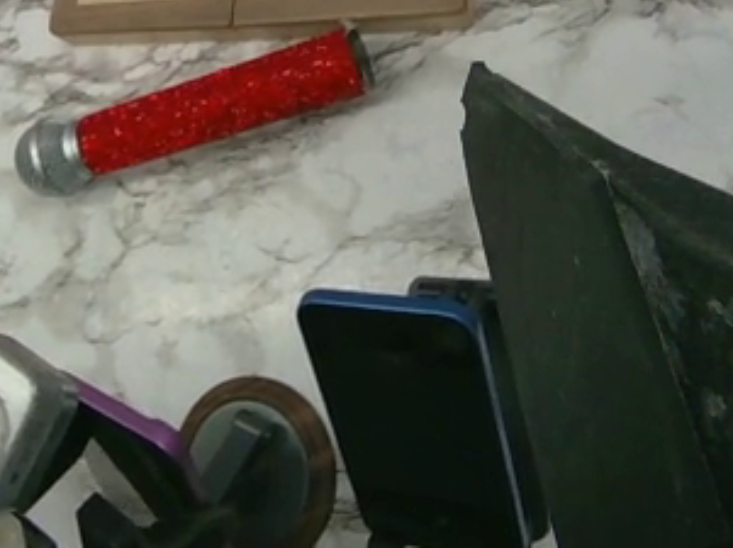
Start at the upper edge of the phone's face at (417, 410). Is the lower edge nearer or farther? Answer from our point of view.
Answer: Farther
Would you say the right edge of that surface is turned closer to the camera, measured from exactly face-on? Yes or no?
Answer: Yes
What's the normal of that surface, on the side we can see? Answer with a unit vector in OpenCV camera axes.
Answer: [-0.26, 0.70, -0.66]
